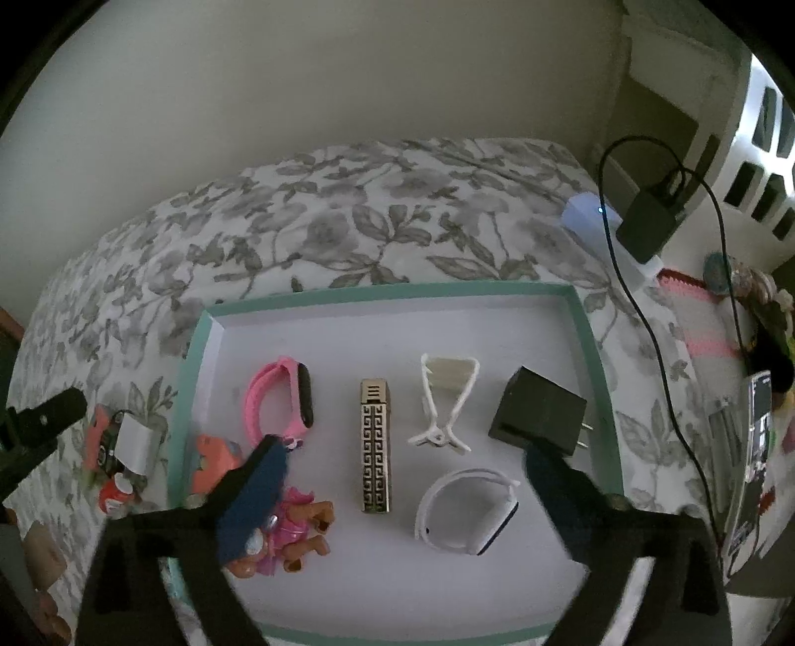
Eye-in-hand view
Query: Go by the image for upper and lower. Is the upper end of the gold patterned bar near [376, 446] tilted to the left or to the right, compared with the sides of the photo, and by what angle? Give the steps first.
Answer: Ends: upper [376, 378]; lower [376, 513]
Result: 0 deg
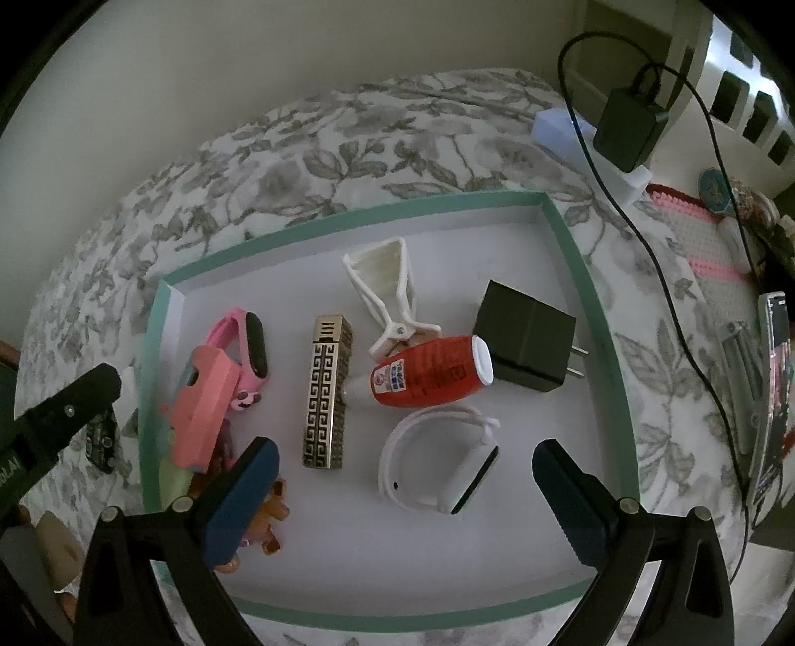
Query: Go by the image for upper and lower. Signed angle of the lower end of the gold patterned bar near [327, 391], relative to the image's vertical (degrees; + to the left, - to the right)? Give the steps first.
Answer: Ends: lower [322, 468]; upper [335, 314]
Result: 5
